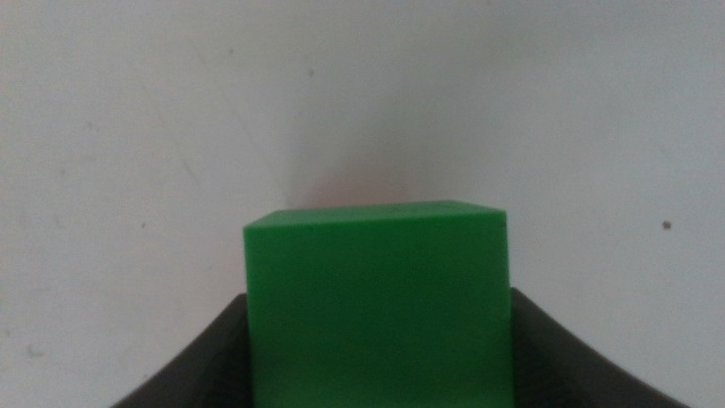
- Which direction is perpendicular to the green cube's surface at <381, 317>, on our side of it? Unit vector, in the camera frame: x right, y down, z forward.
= [0.05, -0.05, -1.00]
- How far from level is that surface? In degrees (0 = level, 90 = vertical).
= 5 degrees
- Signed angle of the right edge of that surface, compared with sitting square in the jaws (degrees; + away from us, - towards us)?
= 3
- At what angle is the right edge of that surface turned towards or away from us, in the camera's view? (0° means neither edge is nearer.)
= away from us by 5 degrees
